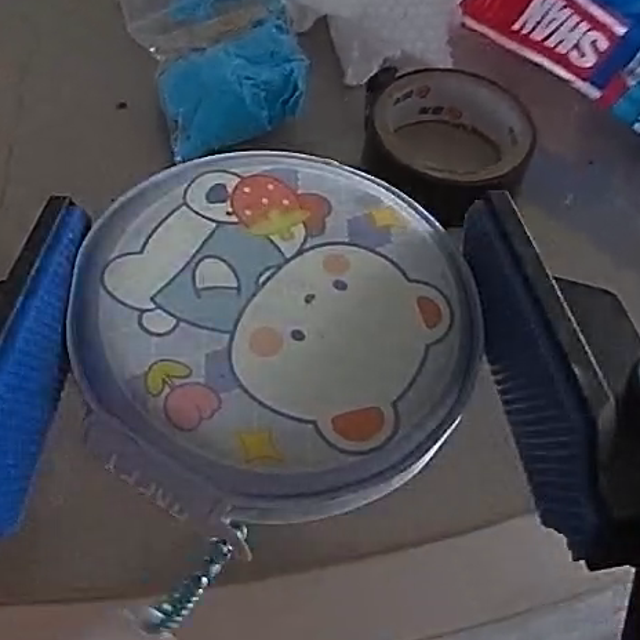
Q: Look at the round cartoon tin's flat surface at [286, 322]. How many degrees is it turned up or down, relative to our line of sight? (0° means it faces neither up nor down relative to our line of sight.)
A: 28° up
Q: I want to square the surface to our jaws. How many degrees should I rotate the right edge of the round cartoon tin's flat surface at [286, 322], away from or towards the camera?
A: turn it 2° towards the camera
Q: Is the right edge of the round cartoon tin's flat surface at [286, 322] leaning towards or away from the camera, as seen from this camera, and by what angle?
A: 3° away
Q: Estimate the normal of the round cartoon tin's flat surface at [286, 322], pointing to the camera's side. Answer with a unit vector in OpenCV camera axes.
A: x=0.08, y=-0.47, z=-0.88
